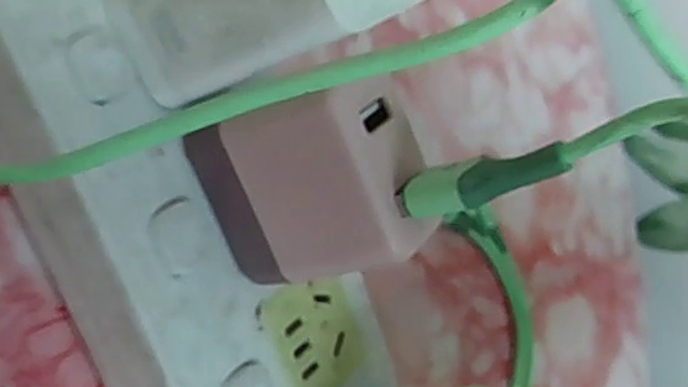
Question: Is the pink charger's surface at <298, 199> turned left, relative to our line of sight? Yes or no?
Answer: yes

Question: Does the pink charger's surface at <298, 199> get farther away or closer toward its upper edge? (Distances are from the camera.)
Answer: closer

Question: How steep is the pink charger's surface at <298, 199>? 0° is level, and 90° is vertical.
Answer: 88 deg

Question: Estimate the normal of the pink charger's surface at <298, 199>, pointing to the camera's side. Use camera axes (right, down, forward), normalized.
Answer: [-0.46, 0.40, -0.79]

